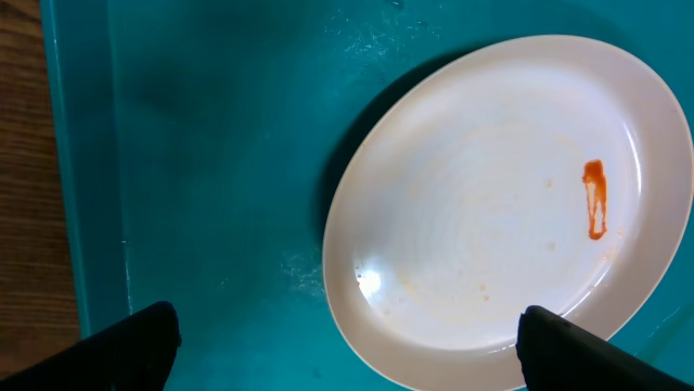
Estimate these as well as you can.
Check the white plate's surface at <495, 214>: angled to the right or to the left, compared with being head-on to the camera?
To the right

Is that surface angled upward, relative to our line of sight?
No

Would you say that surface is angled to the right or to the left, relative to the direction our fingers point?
To the right

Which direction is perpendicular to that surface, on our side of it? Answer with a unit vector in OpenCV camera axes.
(0.15, 0.34, -0.93)

